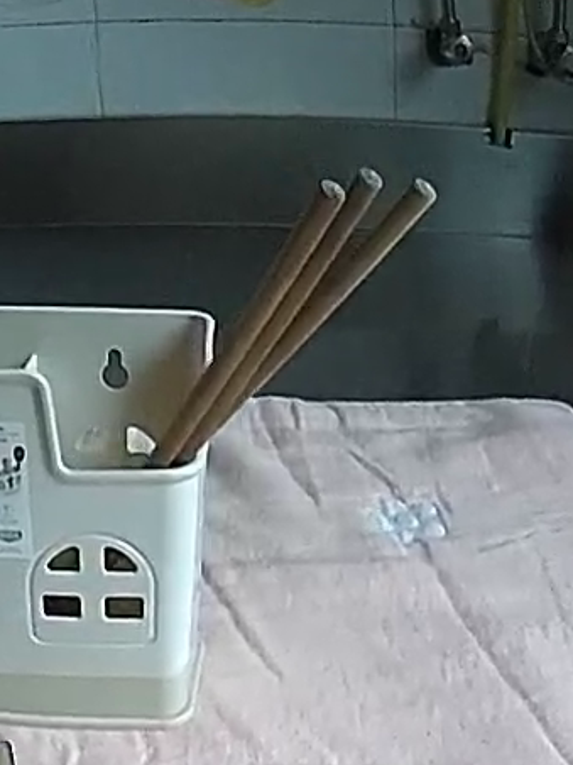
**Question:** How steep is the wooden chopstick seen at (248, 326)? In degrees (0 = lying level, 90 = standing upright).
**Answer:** 56 degrees

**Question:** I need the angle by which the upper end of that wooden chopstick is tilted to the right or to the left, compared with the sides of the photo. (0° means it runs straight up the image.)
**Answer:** 34 degrees right

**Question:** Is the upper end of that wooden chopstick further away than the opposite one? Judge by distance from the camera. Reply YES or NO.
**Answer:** NO

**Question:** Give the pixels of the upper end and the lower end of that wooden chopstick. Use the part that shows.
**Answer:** (340, 186) and (153, 466)

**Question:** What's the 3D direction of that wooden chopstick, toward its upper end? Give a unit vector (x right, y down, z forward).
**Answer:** x=0.47, y=-0.61, z=-0.64

